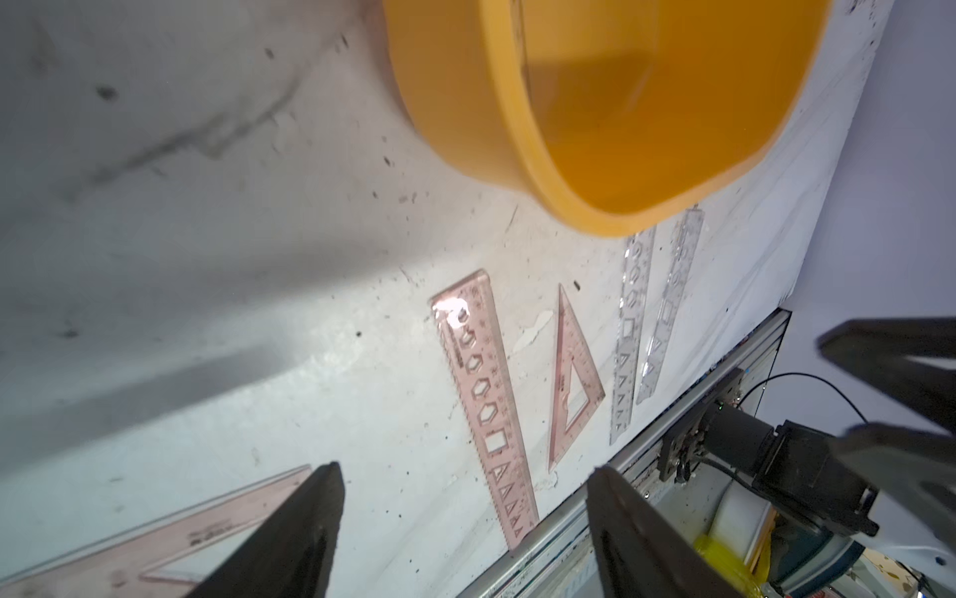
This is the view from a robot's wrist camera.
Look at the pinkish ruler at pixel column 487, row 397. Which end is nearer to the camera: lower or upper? Upper.
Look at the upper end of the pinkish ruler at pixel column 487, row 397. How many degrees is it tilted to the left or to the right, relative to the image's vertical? Left by 14 degrees.
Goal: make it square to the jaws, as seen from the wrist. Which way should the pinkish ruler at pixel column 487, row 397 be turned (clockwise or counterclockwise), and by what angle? Turn it CW by 12 degrees.
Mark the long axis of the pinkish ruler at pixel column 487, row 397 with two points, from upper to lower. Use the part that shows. column 458, row 276 and column 524, row 546
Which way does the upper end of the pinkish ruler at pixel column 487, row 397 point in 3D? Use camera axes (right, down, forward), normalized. [-0.20, -0.83, -0.51]
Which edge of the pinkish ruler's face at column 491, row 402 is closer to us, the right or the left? Left.
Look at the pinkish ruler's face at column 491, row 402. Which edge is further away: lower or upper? Lower.
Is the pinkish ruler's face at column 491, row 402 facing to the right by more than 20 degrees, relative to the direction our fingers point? Yep.
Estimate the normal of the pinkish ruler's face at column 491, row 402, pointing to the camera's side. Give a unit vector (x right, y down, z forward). [0.59, 0.32, -0.74]
